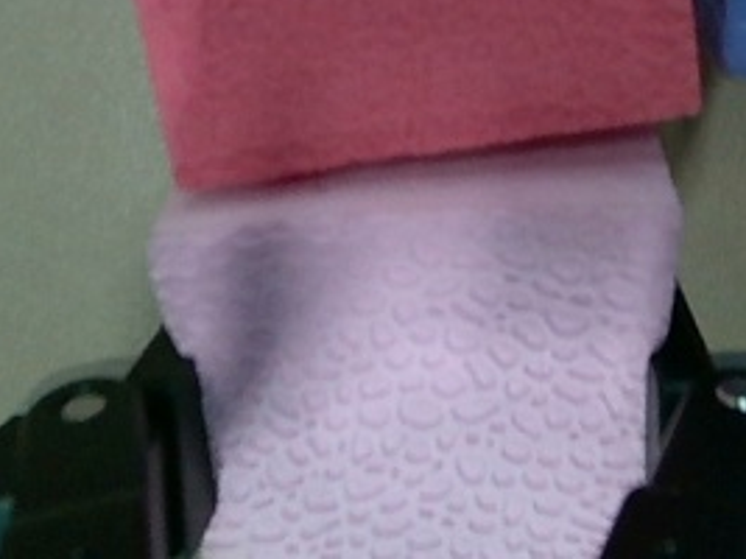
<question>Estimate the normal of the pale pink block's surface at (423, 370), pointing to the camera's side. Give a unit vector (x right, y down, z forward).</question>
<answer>x=-0.11, y=0.51, z=-0.85</answer>
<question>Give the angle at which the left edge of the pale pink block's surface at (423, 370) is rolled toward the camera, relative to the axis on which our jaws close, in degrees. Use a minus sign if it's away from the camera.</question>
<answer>0</answer>
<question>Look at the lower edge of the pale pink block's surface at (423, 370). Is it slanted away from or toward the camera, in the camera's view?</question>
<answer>Away.</answer>
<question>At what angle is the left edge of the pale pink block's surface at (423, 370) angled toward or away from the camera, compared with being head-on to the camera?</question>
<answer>5° away.</answer>
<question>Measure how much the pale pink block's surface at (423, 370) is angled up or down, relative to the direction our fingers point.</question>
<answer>5° down.</answer>
